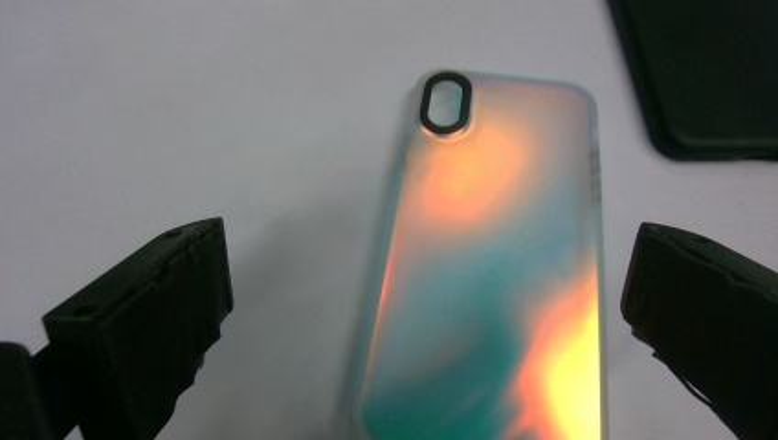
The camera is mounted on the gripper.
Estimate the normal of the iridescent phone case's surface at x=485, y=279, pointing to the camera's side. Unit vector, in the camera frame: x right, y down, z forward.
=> (-0.01, -0.40, -0.92)
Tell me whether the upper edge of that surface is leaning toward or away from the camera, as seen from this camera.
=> Away
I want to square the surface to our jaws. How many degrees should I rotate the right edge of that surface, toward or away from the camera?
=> Turn it 1 degree away from the camera
